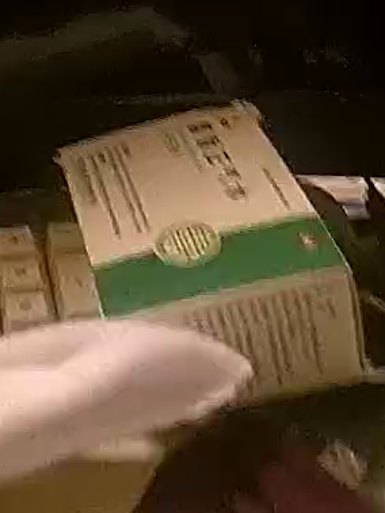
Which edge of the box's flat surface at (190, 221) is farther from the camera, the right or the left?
The left edge.
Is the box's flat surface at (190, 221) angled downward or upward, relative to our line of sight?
Upward.
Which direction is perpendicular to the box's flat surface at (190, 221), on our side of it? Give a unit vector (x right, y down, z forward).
[-0.20, -0.76, -0.62]
